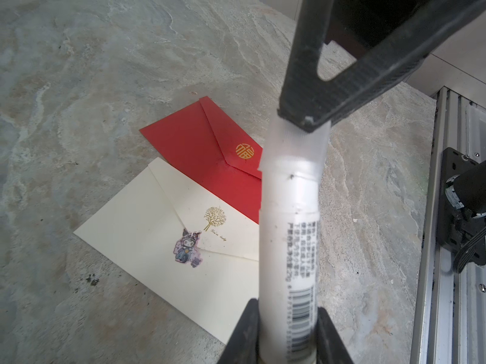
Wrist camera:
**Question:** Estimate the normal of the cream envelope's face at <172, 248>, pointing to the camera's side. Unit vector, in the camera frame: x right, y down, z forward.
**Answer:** [0.04, -0.47, -0.88]

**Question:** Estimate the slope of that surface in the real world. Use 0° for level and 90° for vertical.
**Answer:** 2 degrees

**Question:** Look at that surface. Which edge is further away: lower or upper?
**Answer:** the upper edge

